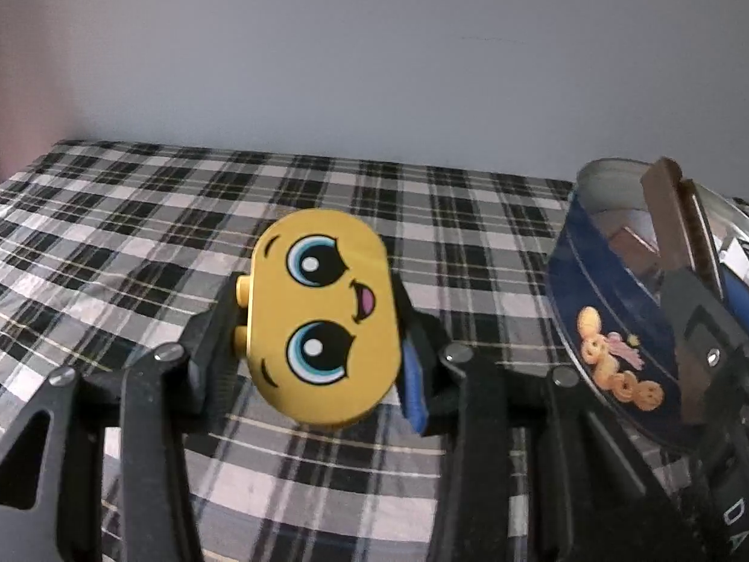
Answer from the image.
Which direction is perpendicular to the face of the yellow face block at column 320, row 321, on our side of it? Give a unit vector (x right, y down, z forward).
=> (0.07, -0.45, -0.89)
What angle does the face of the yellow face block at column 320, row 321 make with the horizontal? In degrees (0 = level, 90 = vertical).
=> 19°.
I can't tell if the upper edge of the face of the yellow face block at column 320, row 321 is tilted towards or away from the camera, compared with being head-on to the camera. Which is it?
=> Away.
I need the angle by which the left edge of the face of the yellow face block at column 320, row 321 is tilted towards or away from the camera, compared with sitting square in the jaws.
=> Away by 4°.
